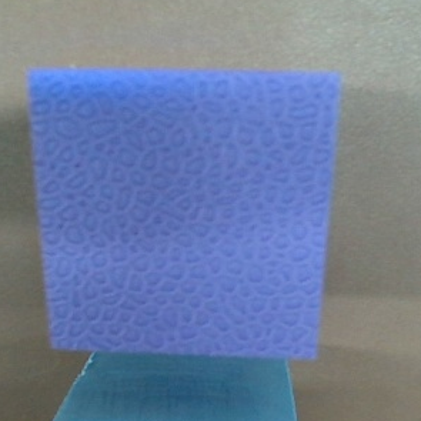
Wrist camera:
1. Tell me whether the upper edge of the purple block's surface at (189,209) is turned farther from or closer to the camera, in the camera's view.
closer
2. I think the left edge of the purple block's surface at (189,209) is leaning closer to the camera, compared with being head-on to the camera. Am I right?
no
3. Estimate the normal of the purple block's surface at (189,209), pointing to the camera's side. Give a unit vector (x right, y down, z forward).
x=-0.11, y=0.17, z=-0.98
